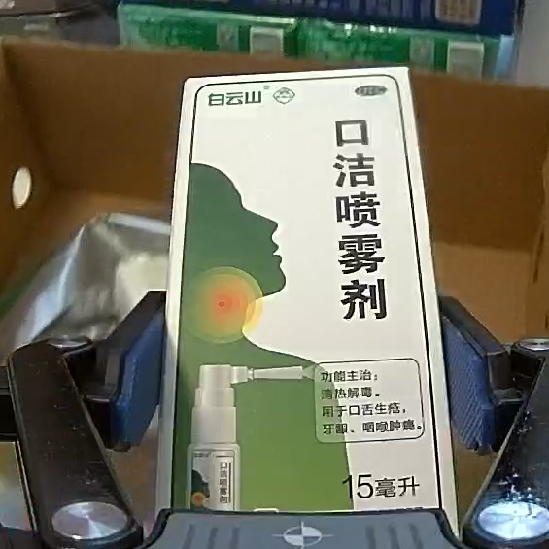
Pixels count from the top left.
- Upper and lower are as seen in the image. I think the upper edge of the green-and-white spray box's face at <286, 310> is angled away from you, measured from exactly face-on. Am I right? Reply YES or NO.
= YES
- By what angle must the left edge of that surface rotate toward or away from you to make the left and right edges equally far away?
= Turn it toward me by 7 degrees
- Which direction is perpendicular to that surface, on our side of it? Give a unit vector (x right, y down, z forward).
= [-0.13, -0.42, -0.90]
